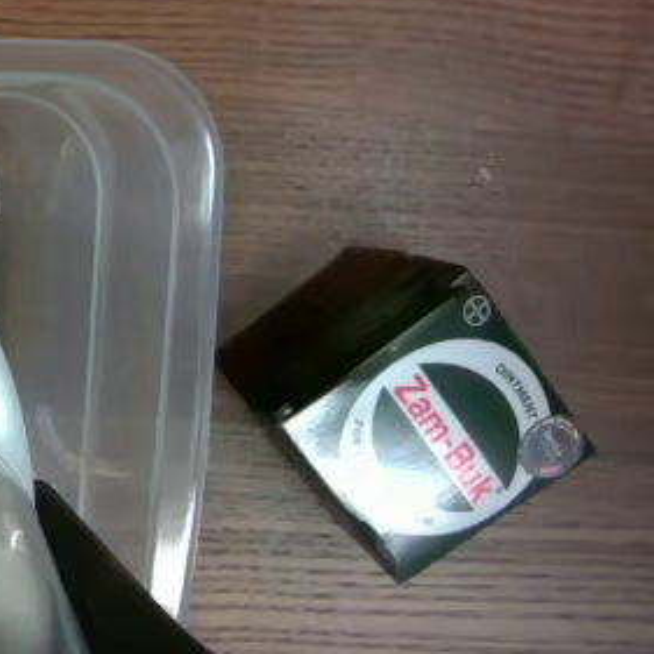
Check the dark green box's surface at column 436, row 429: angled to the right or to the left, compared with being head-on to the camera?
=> right
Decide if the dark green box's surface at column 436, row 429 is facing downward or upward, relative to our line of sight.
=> down
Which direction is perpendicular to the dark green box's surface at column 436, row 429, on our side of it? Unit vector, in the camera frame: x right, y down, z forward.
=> x=0.49, y=0.30, z=-0.82
